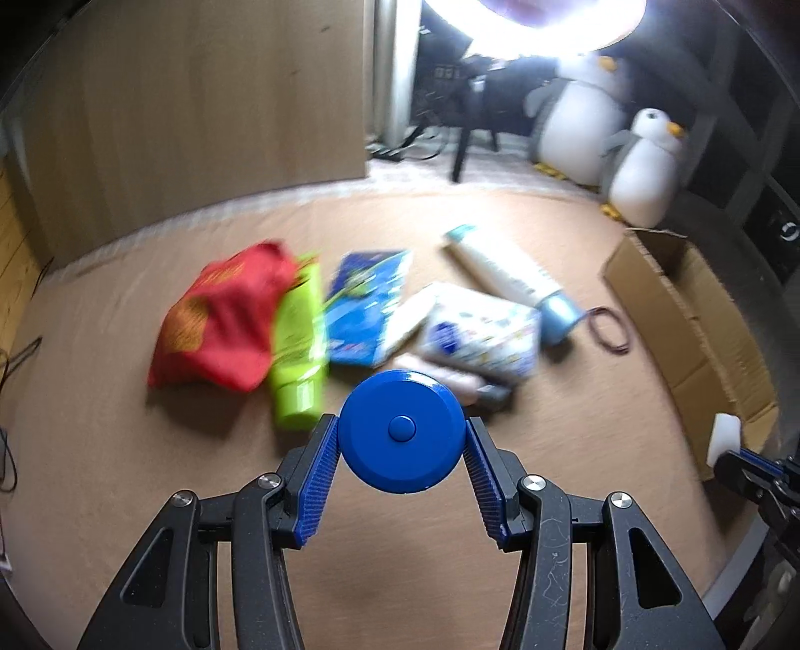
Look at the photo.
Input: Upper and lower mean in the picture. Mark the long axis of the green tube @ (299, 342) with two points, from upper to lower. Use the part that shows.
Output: (309, 254) and (294, 430)
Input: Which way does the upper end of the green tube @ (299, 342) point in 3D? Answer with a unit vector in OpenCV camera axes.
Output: [-0.14, -0.73, 0.67]
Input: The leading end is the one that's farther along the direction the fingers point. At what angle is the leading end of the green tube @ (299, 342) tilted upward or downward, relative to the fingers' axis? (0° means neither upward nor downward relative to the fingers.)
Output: 35° up
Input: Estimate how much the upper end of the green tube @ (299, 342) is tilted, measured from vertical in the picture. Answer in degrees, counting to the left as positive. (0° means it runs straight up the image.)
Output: -5
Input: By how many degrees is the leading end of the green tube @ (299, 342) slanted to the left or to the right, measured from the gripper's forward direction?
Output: 10° left
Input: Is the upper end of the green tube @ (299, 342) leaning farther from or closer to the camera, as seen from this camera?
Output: Farther
